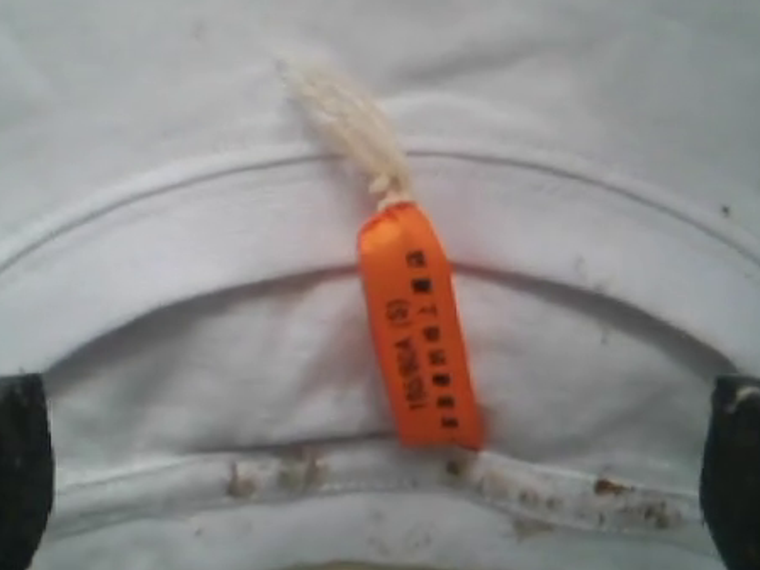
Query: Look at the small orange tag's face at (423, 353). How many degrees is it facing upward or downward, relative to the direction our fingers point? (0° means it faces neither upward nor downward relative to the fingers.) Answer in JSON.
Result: {"direction": "down", "degrees": 12}
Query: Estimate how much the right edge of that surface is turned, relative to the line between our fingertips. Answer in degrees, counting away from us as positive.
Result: 8
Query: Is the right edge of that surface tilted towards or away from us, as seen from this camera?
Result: away
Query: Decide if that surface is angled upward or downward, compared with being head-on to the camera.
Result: down
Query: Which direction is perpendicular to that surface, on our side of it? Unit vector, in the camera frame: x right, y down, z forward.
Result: (0.14, 0.61, -0.78)
